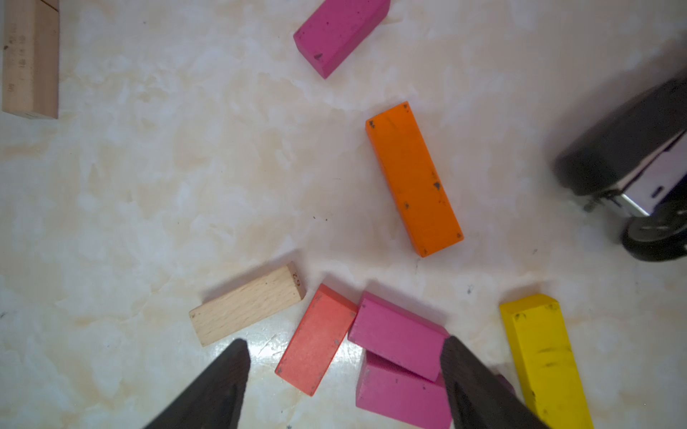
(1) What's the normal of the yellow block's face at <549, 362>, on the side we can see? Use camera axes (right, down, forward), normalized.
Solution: (-0.05, 0.00, -1.00)
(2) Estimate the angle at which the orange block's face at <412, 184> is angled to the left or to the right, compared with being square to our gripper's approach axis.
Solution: To the left by 4°.
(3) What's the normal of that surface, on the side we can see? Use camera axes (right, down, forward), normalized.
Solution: (-0.06, 0.02, -1.00)
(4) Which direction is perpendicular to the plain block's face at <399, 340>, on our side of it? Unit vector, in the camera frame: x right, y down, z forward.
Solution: (-0.08, 0.04, -1.00)
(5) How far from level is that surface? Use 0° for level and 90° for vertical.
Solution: 2°.
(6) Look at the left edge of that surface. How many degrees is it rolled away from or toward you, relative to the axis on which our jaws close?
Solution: Away from me by 5°.
